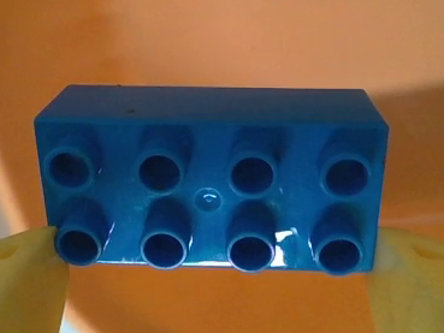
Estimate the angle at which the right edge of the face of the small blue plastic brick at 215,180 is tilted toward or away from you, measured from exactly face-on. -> 4° toward
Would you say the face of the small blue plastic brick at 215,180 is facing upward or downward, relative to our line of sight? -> Down
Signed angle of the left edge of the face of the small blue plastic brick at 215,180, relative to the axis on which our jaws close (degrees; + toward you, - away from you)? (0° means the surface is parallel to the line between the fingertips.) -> -4
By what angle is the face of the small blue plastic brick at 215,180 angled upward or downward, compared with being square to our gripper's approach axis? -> 11° up
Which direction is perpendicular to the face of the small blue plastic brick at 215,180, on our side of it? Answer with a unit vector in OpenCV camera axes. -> (-0.05, 0.44, -0.90)
